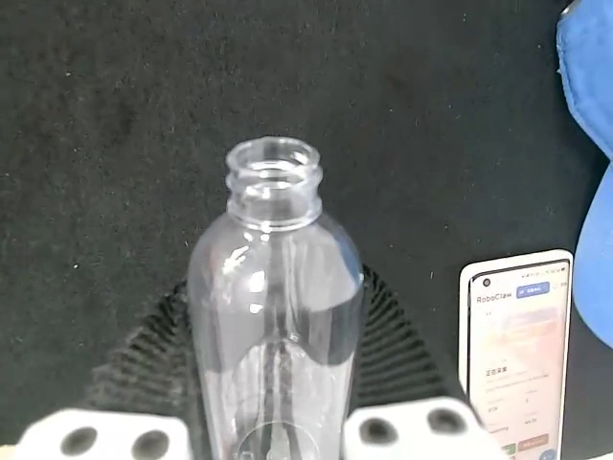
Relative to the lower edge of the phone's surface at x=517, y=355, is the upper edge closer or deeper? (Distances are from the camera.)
Closer
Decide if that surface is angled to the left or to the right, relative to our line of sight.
Right
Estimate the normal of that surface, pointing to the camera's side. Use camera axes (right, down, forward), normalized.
[0.24, 0.15, -0.96]
